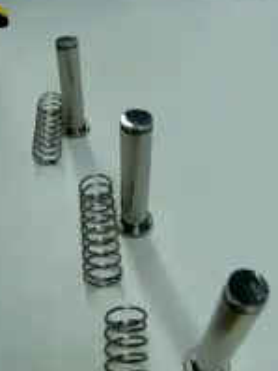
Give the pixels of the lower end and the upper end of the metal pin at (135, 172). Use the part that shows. (135, 235) and (135, 109)
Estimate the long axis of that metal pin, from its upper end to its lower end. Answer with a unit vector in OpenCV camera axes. (-0.01, 0.70, 0.71)
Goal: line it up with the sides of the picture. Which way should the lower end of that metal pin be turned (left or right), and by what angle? 0°
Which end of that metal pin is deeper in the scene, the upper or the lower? The lower end
